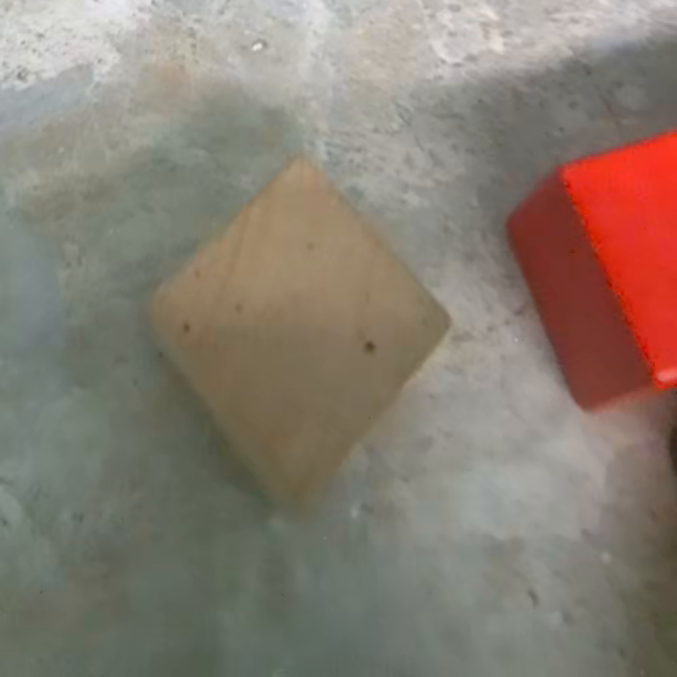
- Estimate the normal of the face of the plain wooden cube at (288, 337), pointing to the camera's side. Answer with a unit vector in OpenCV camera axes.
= x=0.13, y=-0.11, z=-0.99
